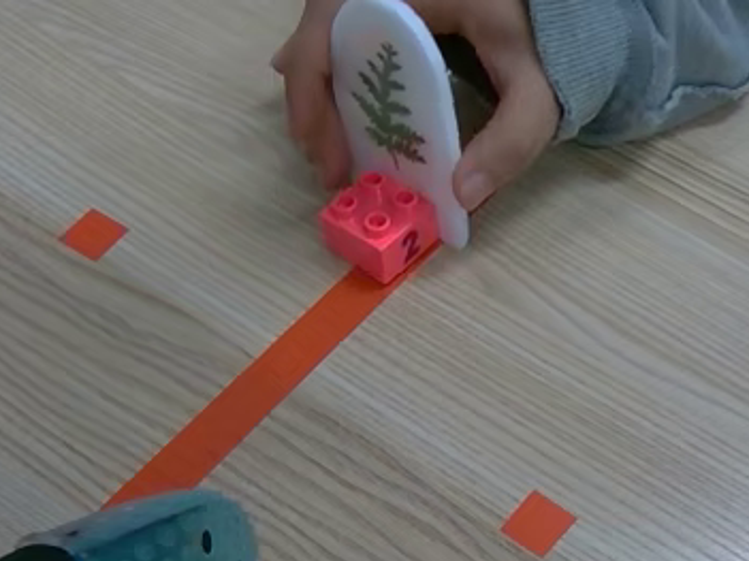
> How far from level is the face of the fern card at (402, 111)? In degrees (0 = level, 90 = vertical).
89 degrees
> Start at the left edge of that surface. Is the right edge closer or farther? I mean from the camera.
closer
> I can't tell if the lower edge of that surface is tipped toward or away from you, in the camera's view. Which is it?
away from me
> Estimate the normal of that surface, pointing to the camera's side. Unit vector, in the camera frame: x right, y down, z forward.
(-0.57, 0.66, -0.50)
